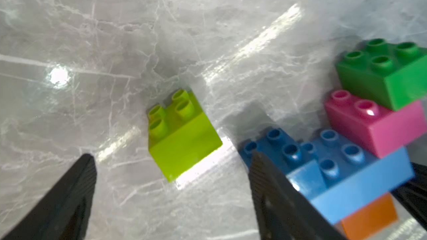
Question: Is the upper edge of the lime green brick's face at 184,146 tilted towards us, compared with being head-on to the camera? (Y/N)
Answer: Y

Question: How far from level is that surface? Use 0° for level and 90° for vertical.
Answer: 0 degrees

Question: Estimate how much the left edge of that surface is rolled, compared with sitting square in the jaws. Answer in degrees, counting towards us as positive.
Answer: 6

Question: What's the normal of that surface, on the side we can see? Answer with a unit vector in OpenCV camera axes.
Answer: x=0.26, y=0.41, z=-0.87

